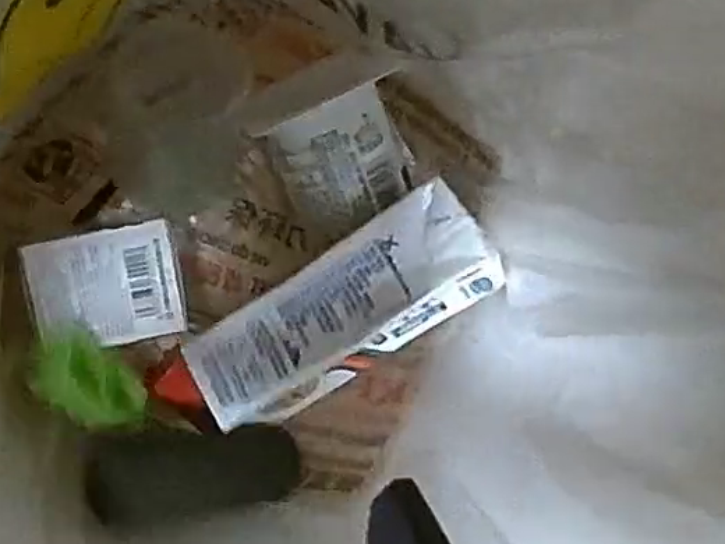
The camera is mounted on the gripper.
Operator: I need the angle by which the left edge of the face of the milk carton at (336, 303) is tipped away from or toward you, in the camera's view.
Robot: toward me by 4 degrees
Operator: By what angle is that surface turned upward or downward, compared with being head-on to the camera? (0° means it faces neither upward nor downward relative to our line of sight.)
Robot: downward by 3 degrees
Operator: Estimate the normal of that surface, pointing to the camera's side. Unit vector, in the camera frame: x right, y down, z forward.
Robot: [0.10, 0.01, -1.00]
